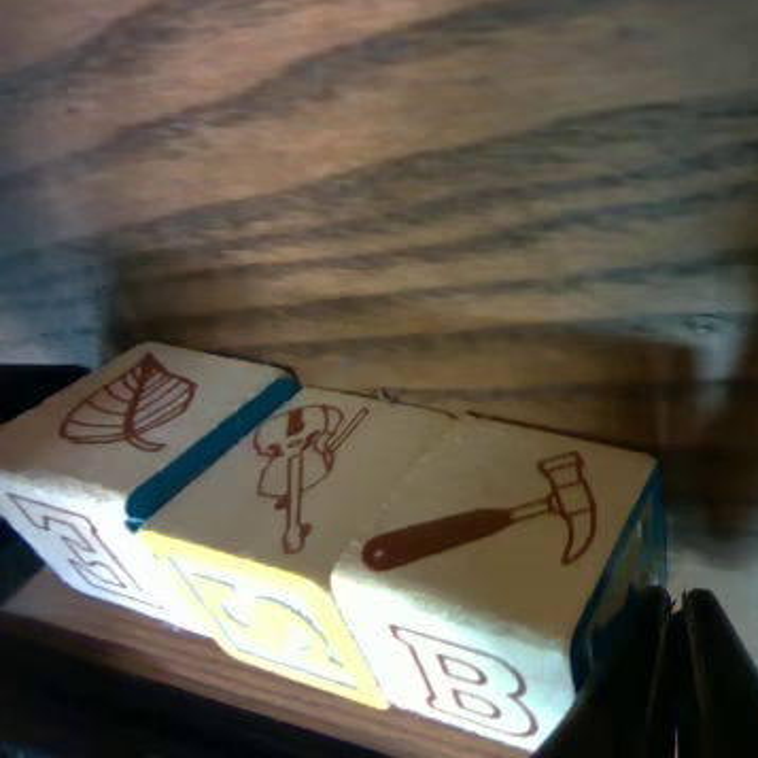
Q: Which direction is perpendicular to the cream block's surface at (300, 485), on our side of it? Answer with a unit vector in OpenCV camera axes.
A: [-0.26, -0.80, -0.54]
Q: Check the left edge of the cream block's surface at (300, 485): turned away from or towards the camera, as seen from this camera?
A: away from the camera
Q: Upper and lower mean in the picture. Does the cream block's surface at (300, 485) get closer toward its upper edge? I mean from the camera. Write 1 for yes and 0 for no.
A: 0
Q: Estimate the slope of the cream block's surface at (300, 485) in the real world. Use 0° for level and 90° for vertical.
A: 90°
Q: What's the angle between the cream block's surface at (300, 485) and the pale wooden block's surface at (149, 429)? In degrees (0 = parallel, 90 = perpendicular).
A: 1°
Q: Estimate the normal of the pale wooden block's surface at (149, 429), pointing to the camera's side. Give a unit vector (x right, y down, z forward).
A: [-0.25, -0.80, -0.54]
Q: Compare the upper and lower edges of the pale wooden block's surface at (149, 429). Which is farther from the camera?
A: the upper edge
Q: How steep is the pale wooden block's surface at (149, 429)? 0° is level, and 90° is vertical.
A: 89°
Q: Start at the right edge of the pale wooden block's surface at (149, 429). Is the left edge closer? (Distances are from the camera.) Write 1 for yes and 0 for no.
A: 0
